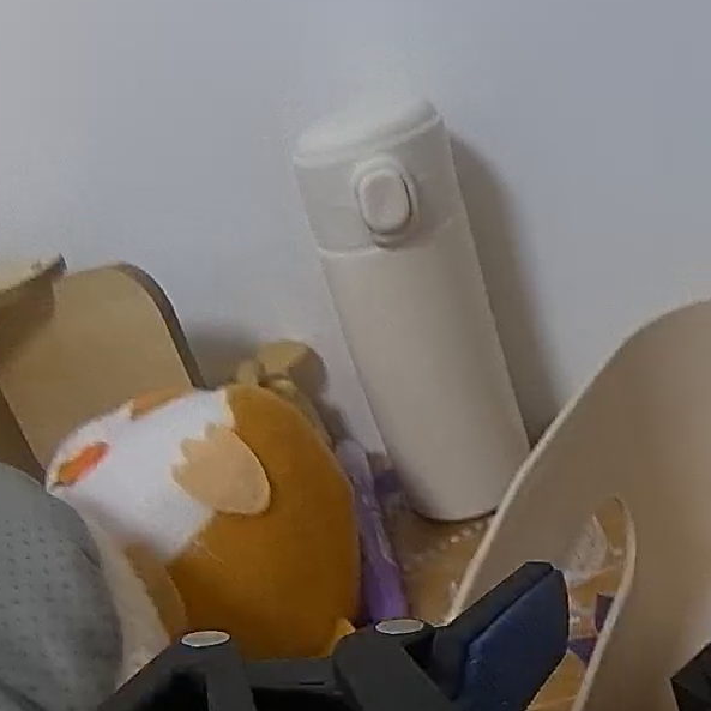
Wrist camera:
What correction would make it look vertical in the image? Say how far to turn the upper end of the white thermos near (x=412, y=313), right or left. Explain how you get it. Ends: upper (x=361, y=105); lower (x=476, y=518)
Result: turn it right by 16°
